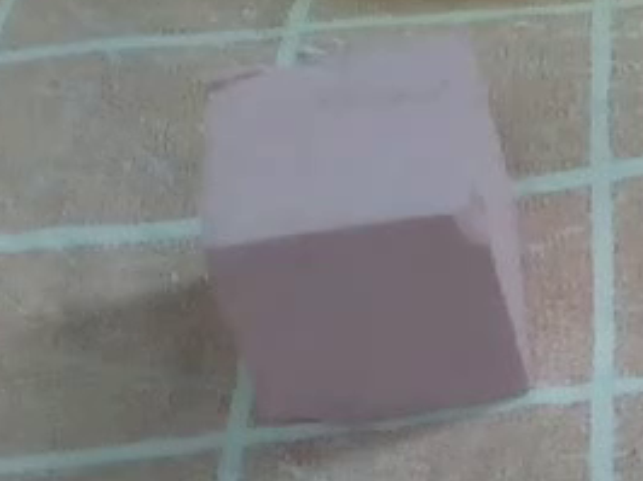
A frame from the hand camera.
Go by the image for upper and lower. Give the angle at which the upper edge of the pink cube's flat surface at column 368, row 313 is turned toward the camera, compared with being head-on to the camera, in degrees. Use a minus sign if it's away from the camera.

45

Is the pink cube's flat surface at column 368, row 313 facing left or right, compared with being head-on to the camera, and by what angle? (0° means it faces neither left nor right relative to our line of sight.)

Left by 3 deg

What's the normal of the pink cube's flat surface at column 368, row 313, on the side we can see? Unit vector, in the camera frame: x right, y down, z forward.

(-0.06, 0.68, -0.73)

